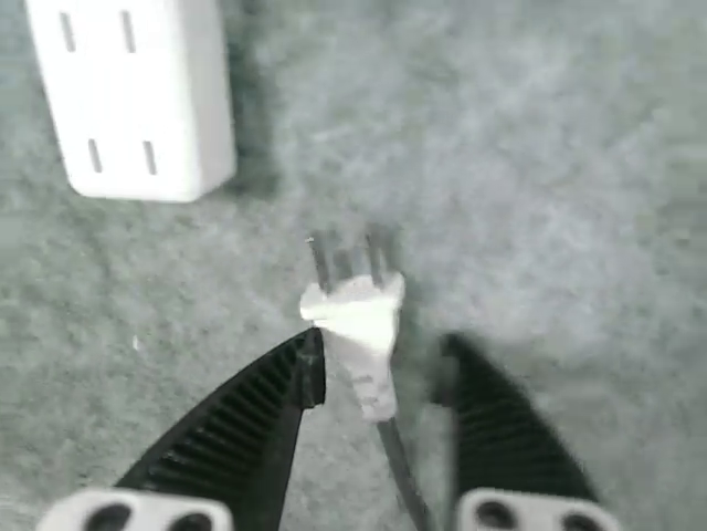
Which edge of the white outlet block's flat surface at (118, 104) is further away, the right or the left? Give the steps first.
Normal (right, down, forward): [-0.09, 0.43, -0.90]
Result: left
